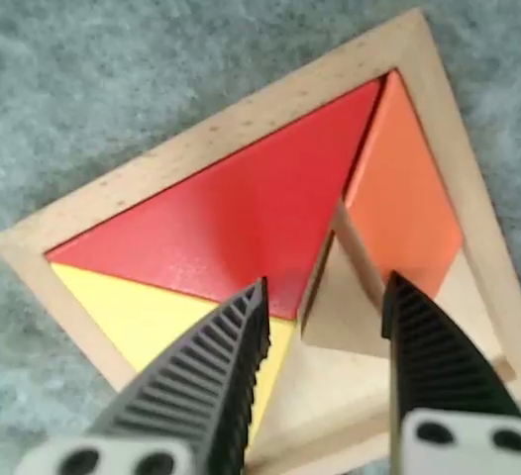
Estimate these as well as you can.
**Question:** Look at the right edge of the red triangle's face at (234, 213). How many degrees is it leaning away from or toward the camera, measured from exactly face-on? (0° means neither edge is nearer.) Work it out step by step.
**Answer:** Normal (right, down, forward): [-0.07, 0.37, -0.93]
Result: Toward by 7°.

